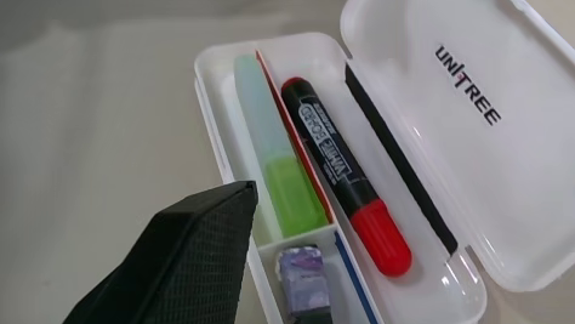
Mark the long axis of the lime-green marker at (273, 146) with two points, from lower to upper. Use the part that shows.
(305, 232) and (240, 56)
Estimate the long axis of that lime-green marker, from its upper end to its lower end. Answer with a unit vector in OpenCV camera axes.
x=0.27, y=0.72, z=-0.64
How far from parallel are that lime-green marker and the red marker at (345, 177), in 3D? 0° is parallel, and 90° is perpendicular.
7 deg
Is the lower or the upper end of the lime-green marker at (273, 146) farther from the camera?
Upper
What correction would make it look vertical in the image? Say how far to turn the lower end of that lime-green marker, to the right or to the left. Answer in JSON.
{"turn": "left", "degrees": 20}
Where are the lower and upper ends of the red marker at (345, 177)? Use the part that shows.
(402, 274) and (289, 80)
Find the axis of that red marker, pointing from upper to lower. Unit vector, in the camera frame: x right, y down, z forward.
x=0.37, y=0.74, z=-0.57
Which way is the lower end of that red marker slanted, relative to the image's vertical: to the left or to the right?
Right
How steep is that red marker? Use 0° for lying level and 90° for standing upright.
1 deg
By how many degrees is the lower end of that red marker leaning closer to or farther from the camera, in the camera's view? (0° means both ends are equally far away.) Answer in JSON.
{"direction": "closer", "degrees": 32}
